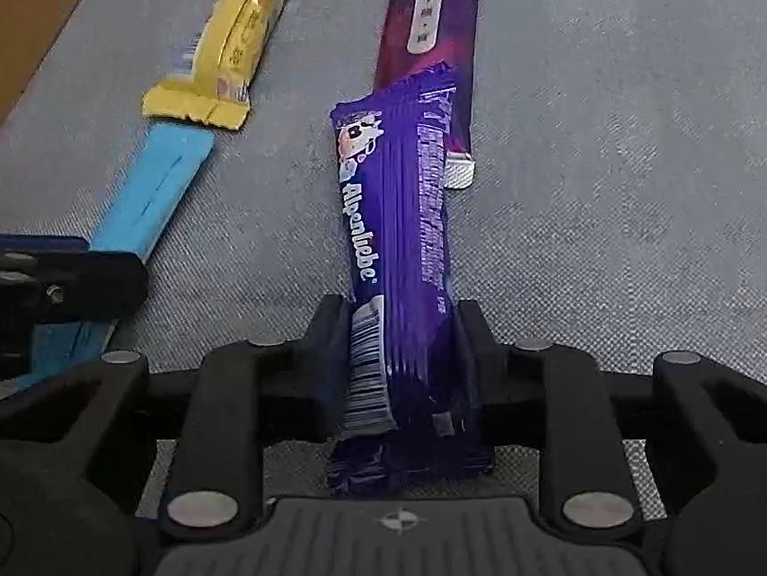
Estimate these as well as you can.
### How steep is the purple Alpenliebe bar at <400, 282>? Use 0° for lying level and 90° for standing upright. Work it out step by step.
Ends: upper <386, 66>; lower <415, 496>
Axis, lower to upper (right, down, forward): [-0.04, -0.87, 0.49]
Up: [-0.21, -0.44, -0.87]
Result: 2 degrees

